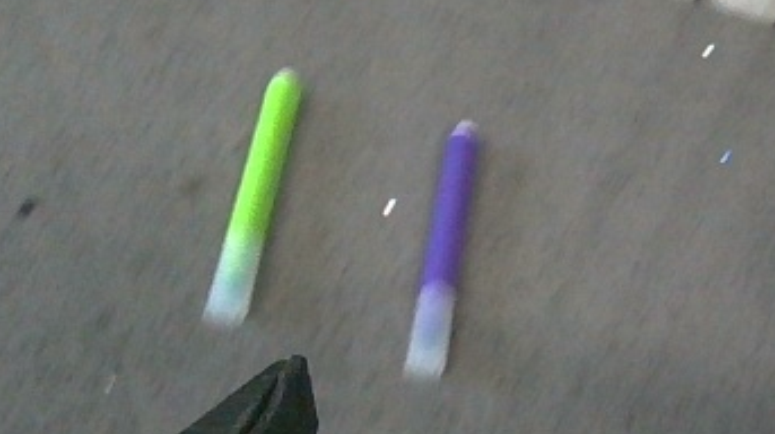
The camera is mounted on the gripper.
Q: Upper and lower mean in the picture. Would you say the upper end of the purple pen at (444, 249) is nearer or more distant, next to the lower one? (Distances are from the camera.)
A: more distant
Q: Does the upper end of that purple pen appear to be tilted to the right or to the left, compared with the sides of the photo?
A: to the right
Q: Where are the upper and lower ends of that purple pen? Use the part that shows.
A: (465, 122) and (422, 379)
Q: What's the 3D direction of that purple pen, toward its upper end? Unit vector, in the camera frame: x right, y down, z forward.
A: x=0.17, y=-0.80, z=0.58
